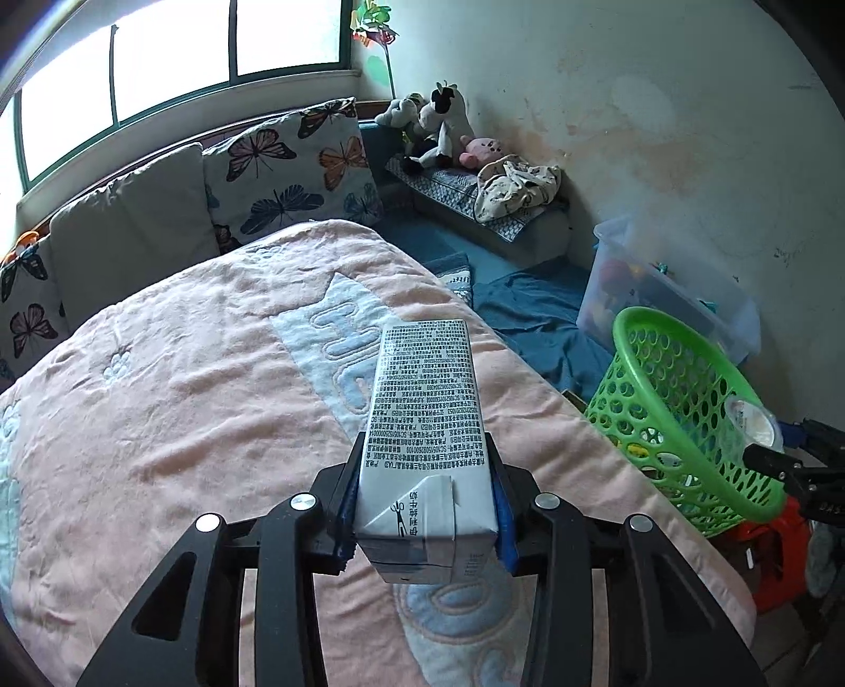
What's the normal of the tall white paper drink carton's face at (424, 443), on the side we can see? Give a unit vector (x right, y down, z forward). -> x=-0.09, y=-0.80, z=-0.59
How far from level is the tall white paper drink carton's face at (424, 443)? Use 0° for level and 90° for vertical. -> 12 deg
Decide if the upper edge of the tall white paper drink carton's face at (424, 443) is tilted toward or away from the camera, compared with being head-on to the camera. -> Away from the camera
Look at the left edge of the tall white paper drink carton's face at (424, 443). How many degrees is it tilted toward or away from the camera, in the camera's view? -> Away from the camera by 6 deg
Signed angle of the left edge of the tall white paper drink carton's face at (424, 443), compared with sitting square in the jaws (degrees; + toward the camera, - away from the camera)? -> -6
